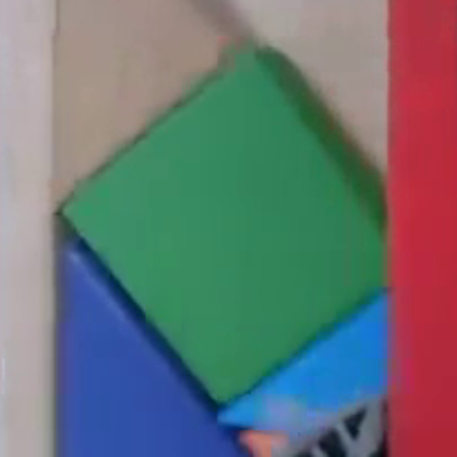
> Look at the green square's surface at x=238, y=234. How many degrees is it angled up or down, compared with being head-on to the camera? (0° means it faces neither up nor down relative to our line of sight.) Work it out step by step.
Normal (right, down, forward): x=-0.34, y=0.26, z=-0.90
Result: down by 16°
